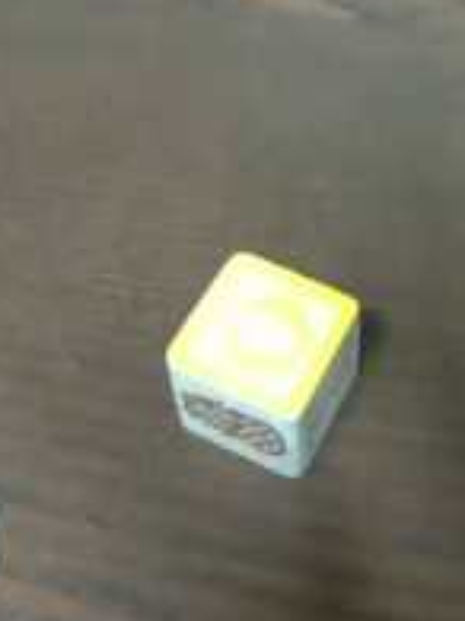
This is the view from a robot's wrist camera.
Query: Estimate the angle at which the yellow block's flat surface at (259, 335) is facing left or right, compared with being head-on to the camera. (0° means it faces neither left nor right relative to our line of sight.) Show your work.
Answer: Normal (right, down, forward): (-0.13, -0.48, -0.87)
Result: 7 degrees left
